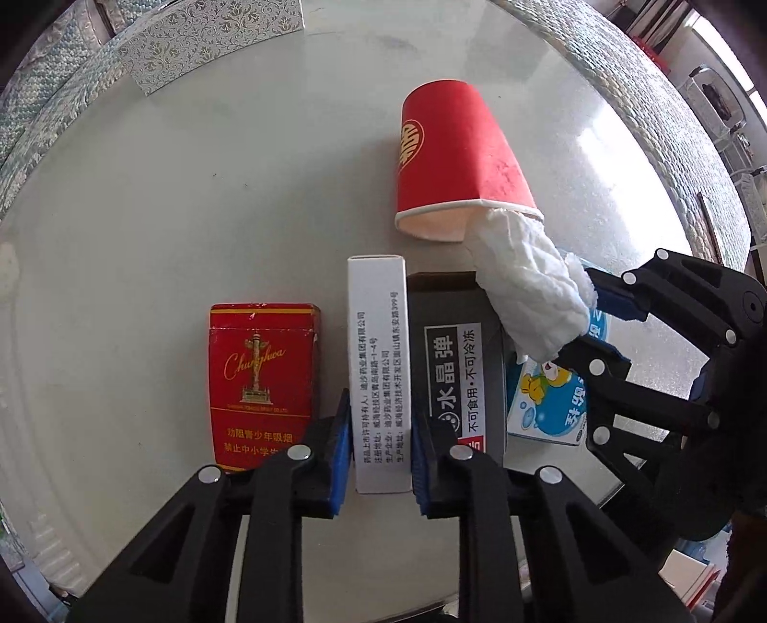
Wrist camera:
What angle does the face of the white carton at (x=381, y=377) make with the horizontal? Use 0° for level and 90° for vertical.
3 degrees
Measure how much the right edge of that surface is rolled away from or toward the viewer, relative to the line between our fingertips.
0 degrees
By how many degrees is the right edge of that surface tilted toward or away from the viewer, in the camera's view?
1 degree away
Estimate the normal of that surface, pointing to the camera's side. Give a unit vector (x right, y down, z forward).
[0.02, -0.12, -0.99]
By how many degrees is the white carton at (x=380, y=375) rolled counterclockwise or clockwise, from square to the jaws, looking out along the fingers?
2 degrees CCW
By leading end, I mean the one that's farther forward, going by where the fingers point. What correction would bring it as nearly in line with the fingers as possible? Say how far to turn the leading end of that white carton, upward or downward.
turn it 70 degrees down
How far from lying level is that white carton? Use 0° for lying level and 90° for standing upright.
0 degrees
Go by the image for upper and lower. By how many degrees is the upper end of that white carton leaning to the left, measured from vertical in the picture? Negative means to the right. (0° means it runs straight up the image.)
2
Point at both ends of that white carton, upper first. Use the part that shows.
(x=376, y=255) and (x=383, y=494)
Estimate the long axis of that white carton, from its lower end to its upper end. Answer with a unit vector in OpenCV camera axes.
[-0.03, -0.99, 0.12]
